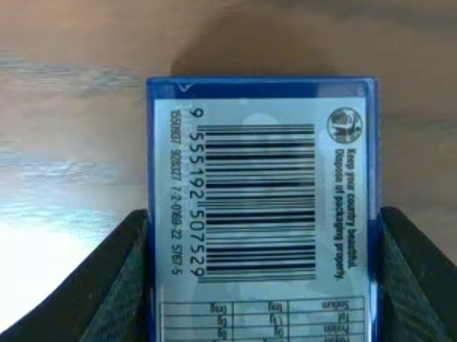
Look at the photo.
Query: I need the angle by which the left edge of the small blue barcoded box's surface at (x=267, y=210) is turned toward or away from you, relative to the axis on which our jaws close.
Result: 3 degrees toward me
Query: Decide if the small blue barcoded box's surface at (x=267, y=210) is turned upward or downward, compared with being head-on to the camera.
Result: Downward
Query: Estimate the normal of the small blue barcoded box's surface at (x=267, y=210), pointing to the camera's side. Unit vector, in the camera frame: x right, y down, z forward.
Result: [-0.01, 0.16, -0.99]
